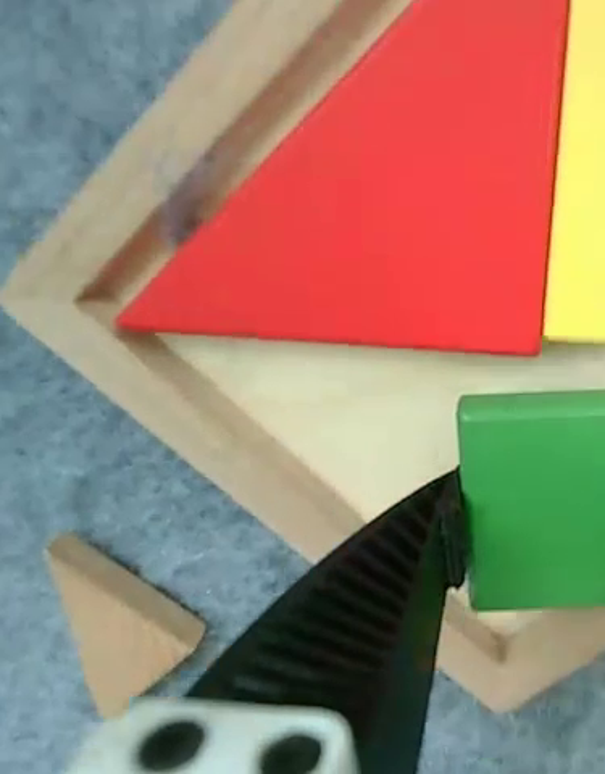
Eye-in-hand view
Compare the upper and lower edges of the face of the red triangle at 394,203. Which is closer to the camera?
the upper edge
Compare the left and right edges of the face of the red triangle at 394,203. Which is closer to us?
the right edge
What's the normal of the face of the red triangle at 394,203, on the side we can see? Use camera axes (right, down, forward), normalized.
[-0.28, 0.43, -0.86]
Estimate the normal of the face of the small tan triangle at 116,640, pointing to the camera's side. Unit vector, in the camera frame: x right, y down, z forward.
[-0.27, 0.45, -0.85]
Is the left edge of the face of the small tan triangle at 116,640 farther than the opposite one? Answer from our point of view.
yes
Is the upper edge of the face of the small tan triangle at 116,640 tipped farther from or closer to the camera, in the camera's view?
closer to the camera
